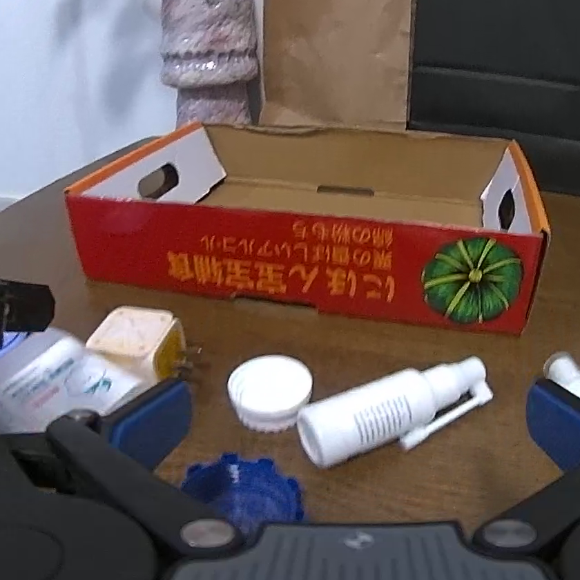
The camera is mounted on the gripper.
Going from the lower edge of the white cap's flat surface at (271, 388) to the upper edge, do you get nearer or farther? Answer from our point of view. farther
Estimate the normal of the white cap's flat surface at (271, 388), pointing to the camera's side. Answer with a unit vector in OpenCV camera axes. (-0.06, -0.84, -0.54)
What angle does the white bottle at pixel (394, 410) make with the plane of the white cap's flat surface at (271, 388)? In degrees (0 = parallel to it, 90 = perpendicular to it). 9 degrees
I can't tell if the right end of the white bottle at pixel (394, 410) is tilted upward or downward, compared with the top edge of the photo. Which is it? up
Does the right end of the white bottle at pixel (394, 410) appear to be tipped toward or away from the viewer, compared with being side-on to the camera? away
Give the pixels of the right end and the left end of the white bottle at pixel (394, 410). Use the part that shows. (488, 378) and (299, 438)
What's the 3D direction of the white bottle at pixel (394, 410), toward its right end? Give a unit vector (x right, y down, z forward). (0.91, -0.13, 0.38)
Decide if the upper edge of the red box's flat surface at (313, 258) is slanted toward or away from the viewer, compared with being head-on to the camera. toward
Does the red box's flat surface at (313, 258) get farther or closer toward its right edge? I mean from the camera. closer
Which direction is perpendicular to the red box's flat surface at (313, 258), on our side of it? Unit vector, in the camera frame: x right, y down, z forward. (-0.30, 0.54, -0.79)
